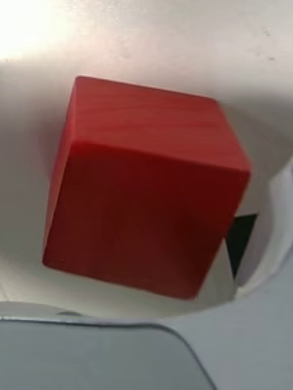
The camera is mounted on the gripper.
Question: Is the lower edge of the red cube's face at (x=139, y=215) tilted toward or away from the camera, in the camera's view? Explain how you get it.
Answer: Normal (right, down, forward): [0.06, 0.45, -0.89]
Result: away

